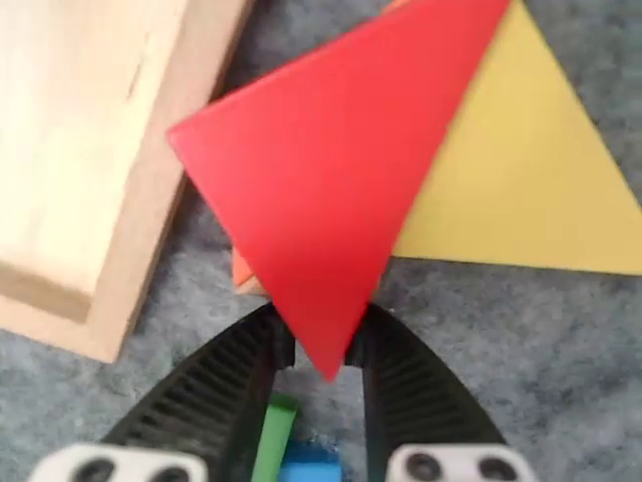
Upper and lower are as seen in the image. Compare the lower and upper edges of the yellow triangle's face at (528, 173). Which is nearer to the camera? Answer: upper
